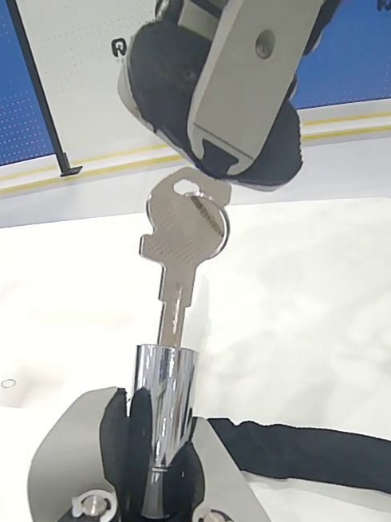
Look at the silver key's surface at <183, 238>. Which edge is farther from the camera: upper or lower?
The upper edge

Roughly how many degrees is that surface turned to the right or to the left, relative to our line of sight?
14 deg to the right

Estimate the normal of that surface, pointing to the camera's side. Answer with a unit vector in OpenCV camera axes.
[0.27, -0.22, -0.94]

